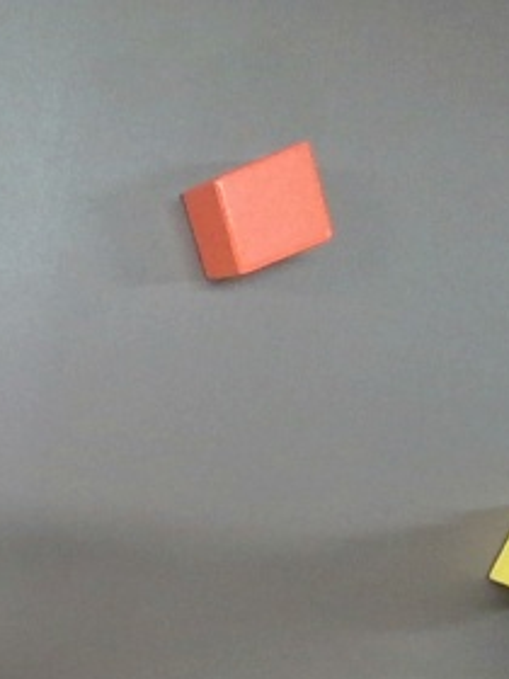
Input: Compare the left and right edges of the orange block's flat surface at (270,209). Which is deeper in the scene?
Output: Right
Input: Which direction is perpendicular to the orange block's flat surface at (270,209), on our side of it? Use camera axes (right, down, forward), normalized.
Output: x=0.49, y=0.03, z=-0.87
